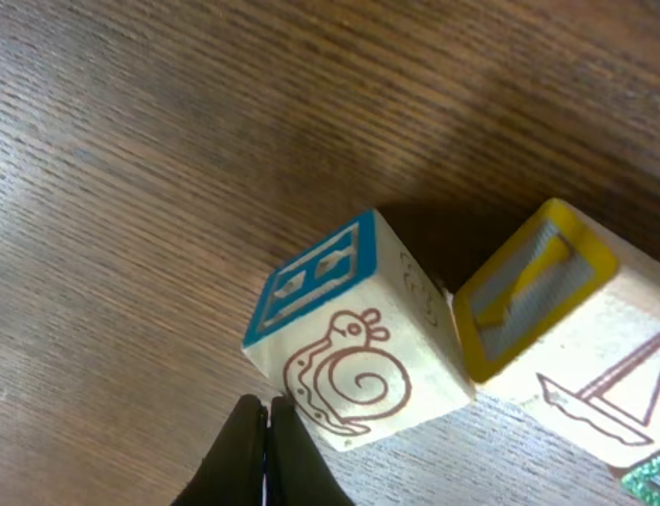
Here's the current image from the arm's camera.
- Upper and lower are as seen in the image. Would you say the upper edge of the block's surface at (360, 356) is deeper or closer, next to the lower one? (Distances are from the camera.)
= Closer
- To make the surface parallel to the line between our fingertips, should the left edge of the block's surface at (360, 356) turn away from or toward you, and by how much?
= Turn it toward me by 16°
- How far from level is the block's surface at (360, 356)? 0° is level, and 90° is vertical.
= 5°
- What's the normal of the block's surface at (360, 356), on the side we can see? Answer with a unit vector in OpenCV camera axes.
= (-0.15, 0.39, -0.91)
